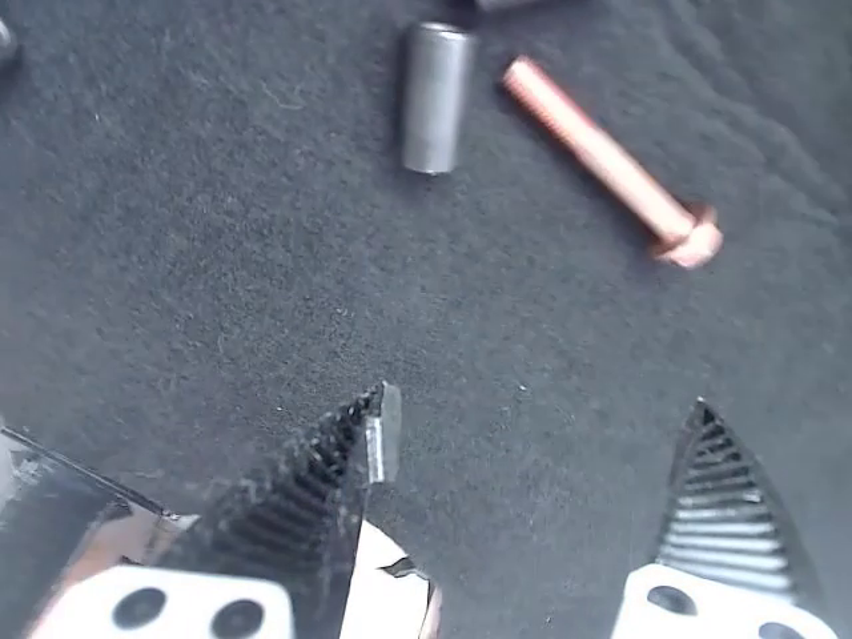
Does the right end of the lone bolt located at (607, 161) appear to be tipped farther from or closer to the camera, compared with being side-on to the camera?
Farther from the camera
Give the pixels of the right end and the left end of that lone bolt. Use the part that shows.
(708, 260) and (509, 64)
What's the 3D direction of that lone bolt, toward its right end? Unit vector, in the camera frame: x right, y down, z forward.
x=0.75, y=0.61, z=0.25
